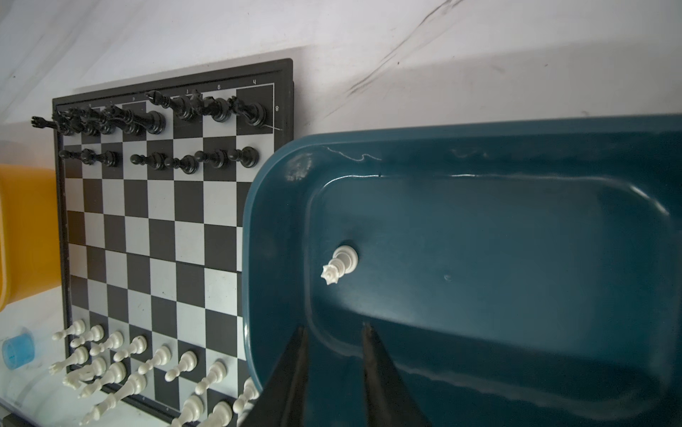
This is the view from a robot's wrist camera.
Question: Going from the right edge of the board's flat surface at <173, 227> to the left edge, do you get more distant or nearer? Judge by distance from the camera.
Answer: more distant

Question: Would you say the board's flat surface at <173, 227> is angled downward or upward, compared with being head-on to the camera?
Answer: down

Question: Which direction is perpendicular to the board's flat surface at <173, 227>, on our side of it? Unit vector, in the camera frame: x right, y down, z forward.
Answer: (-0.29, 0.09, -0.95)

